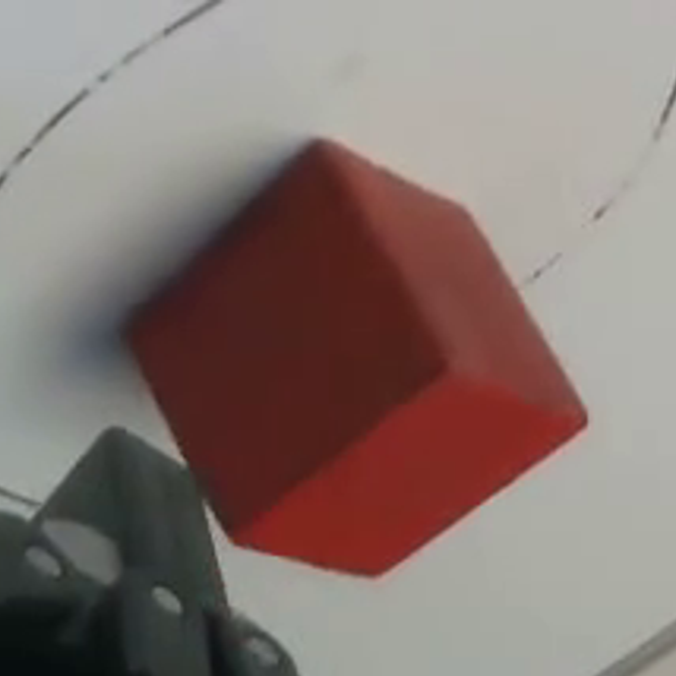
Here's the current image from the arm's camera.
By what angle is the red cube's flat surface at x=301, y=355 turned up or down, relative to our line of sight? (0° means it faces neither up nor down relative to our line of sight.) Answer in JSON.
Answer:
{"direction": "up", "degrees": 12}
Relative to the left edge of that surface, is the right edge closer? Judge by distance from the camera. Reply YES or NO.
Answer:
YES
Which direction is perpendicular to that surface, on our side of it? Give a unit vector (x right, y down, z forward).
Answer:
[-0.60, -0.18, -0.78]
